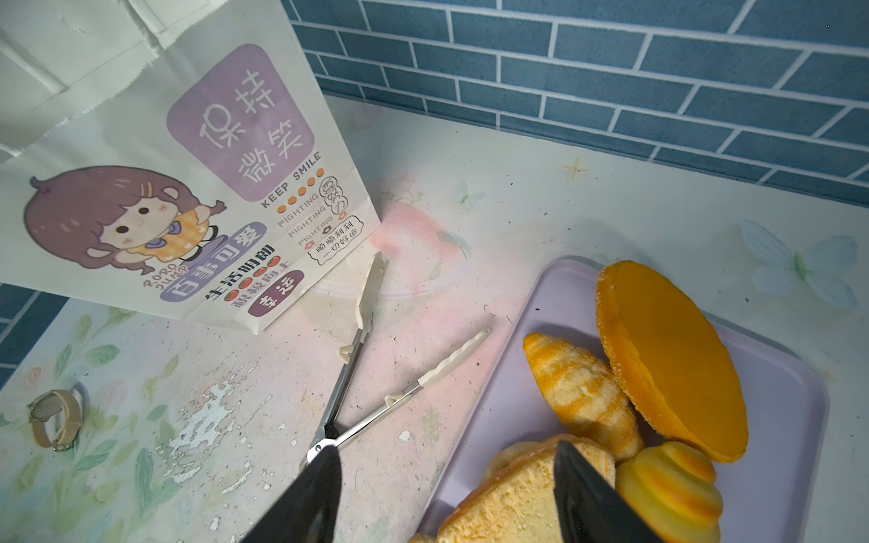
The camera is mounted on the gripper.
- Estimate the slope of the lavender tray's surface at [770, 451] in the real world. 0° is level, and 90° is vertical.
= 1 degree
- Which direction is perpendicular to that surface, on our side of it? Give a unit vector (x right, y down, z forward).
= (-0.18, -0.39, -0.91)
